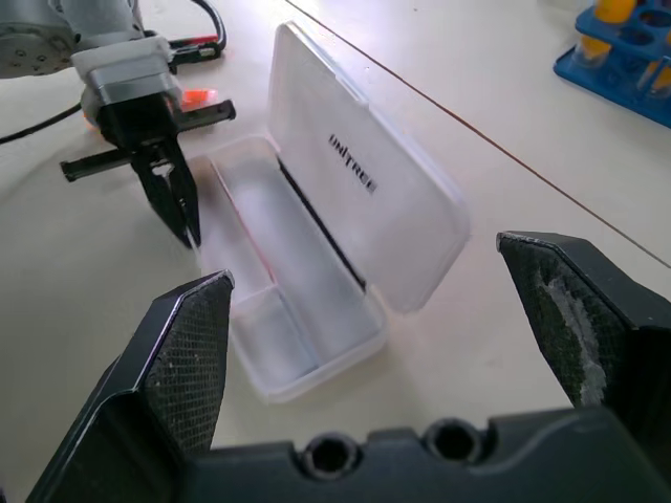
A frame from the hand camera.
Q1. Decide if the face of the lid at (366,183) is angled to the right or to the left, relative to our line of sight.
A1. Left

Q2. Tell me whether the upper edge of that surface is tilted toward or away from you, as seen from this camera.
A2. Toward

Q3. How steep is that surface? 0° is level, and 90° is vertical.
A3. 73°

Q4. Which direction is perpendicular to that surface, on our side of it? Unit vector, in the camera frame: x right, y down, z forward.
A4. [-0.83, 0.19, -0.53]

